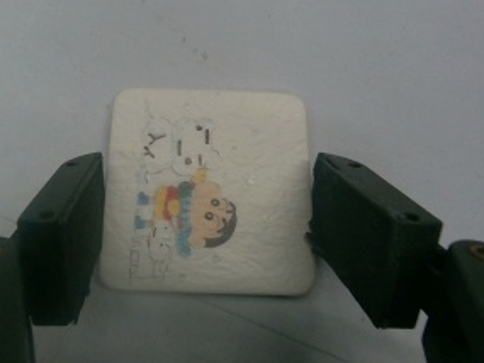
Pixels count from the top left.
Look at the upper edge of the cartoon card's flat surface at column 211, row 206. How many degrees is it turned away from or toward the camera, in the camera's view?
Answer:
5° away from the camera
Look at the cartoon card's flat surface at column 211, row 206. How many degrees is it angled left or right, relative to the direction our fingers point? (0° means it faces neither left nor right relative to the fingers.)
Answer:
2° right
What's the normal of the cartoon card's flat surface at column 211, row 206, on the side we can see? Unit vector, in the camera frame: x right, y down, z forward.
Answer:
[0.22, -0.15, -0.97]
